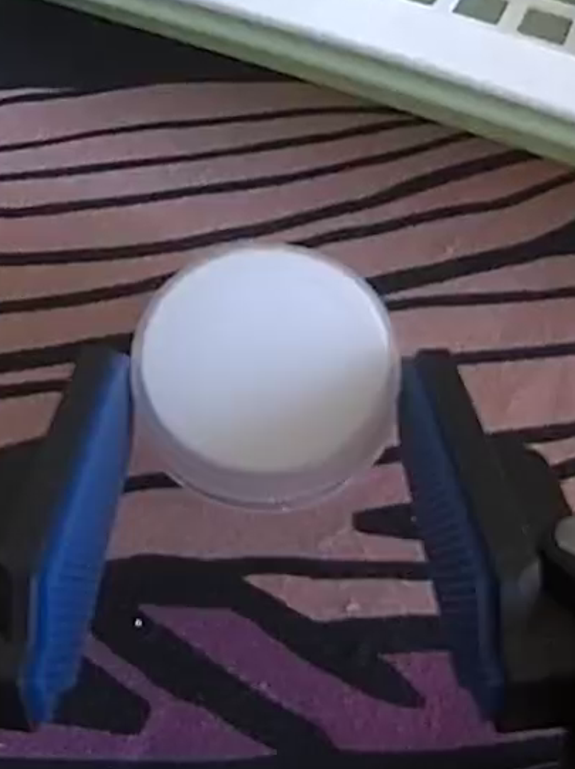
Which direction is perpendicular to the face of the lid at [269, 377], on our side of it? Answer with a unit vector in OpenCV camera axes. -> [-0.01, -0.38, -0.92]
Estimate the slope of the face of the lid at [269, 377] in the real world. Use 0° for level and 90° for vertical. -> 6 degrees.
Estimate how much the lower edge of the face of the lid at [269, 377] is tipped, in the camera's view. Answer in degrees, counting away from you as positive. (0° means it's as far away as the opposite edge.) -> -23
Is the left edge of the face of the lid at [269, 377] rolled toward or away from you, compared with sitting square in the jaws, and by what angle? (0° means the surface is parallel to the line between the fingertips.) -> 2 degrees away from me.
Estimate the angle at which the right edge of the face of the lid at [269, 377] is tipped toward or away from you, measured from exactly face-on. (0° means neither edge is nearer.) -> 2 degrees toward me.
